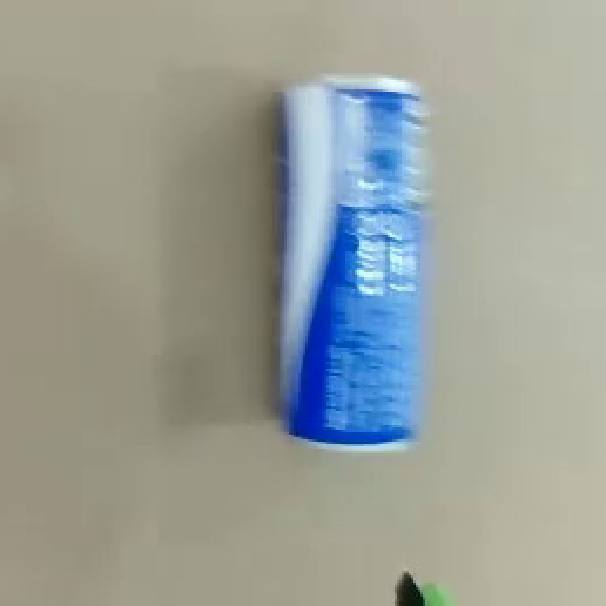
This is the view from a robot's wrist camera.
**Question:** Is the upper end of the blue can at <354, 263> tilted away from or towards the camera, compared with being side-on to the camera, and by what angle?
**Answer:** 6° towards

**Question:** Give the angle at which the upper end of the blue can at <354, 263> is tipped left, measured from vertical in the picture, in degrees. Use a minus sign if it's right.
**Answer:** -2

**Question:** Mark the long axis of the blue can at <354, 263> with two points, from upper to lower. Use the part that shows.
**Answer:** <358, 78> and <343, 447>

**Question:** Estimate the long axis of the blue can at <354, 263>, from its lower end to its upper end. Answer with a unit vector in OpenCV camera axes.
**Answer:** x=0.04, y=-0.99, z=-0.16

